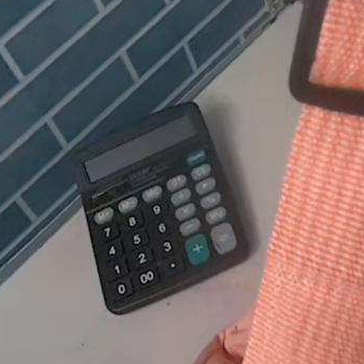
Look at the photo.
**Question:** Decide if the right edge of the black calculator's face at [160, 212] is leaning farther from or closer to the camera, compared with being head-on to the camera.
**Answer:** Closer.

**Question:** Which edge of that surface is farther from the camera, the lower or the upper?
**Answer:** Upper.

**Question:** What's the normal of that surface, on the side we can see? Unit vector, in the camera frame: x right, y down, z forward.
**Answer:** [-0.27, -0.48, -0.84]

